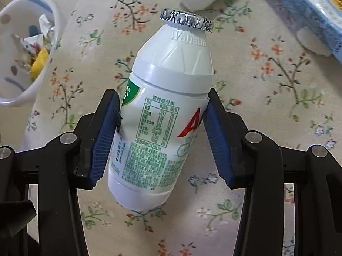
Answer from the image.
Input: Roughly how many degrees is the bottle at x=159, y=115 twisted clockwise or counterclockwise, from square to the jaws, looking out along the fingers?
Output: CW by 13°.
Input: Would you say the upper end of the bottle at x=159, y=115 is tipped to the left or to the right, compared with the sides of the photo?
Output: Right.
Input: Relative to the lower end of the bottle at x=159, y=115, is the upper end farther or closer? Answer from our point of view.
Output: Closer.
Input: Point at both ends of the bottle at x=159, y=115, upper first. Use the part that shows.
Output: x=182, y=18 and x=134, y=211
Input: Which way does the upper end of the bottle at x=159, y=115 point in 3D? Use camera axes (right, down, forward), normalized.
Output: (0.23, -0.89, -0.38)
